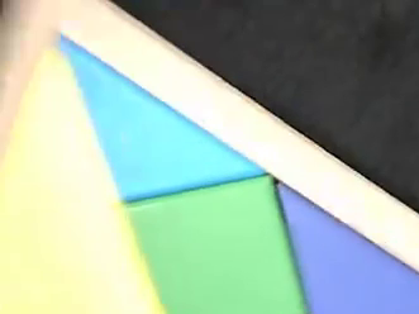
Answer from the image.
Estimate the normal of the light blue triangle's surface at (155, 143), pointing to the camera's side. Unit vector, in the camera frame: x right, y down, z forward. [-0.28, 0.05, -0.96]
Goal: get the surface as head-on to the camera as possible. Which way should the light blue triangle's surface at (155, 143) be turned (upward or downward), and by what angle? Turn it 2 degrees up.
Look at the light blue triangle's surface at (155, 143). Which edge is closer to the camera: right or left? Right.
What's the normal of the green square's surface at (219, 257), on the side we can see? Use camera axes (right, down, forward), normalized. [-0.30, 0.08, -0.95]
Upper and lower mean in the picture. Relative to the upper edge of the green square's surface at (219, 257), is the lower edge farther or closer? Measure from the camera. Farther.
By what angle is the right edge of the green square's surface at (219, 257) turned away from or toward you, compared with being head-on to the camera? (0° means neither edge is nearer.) 17 degrees toward.
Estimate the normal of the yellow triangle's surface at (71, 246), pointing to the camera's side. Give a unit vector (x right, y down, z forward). [-0.29, 0.06, -0.95]
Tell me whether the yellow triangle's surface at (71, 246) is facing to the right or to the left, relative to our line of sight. Left.
